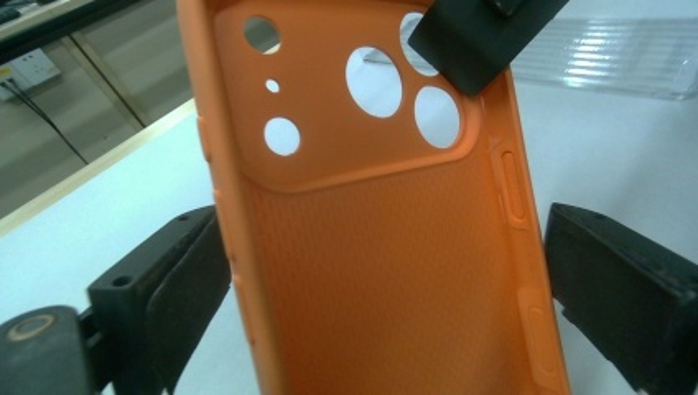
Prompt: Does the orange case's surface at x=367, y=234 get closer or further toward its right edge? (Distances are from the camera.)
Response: further

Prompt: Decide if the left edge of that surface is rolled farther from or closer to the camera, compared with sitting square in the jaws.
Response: closer to the camera

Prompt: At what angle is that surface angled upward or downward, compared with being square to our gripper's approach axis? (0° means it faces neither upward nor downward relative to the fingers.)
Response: 20° upward

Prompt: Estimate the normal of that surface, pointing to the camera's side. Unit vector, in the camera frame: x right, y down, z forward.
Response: x=0.39, y=-0.03, z=-0.92

